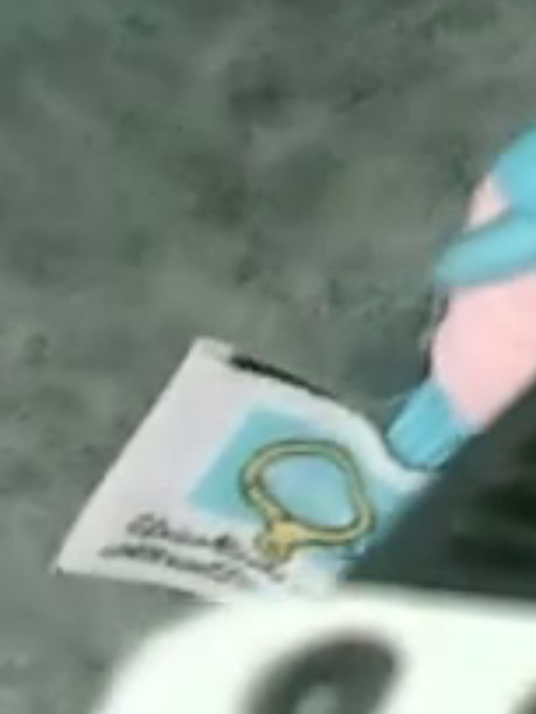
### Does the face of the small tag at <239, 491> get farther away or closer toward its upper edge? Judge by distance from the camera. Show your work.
Normal (right, down, forward): [-0.25, 0.28, -0.93]
Result: closer

